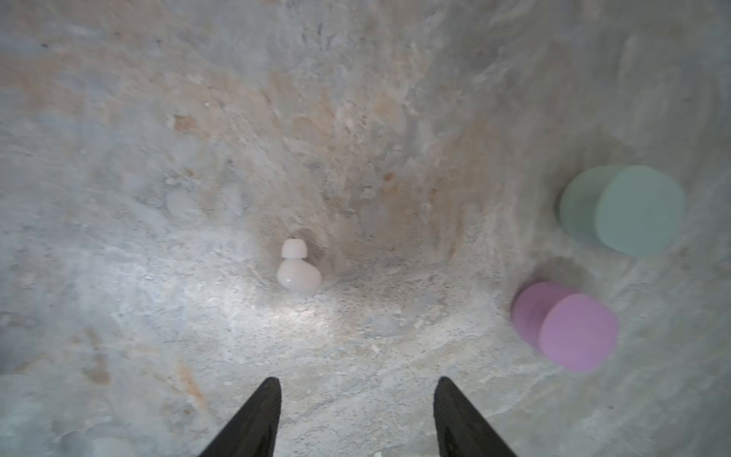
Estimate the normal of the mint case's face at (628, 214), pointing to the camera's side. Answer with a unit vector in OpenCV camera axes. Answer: [0.22, 0.21, -0.95]
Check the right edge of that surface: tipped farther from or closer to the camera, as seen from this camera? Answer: Farther.
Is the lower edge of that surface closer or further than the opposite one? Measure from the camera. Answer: Further.
